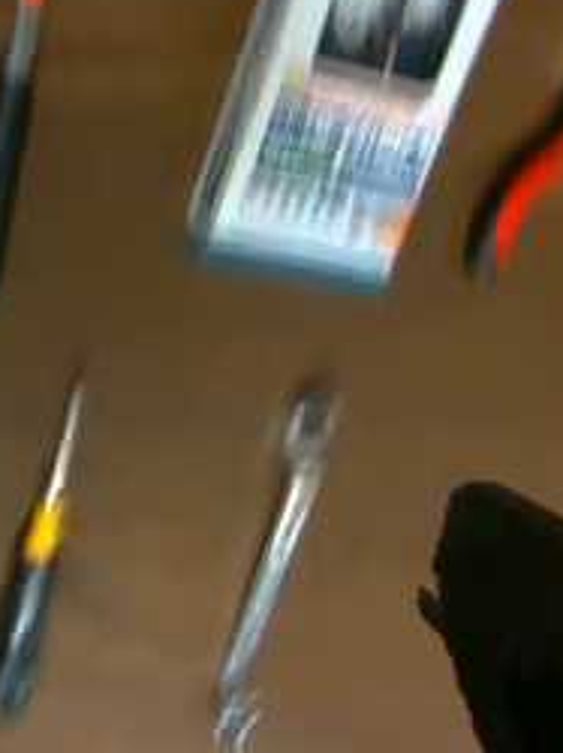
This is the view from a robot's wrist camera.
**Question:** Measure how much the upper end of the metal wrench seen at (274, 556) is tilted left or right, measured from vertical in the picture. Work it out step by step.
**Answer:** Ends: upper (328, 381); lower (216, 744)
Result: 17 degrees right

